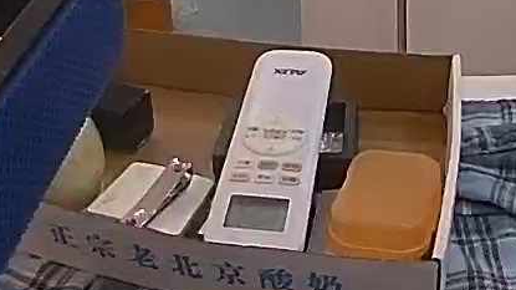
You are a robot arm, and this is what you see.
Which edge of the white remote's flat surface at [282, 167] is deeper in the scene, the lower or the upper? Upper
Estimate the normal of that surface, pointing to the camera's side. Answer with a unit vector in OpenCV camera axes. [-0.07, -0.73, -0.68]
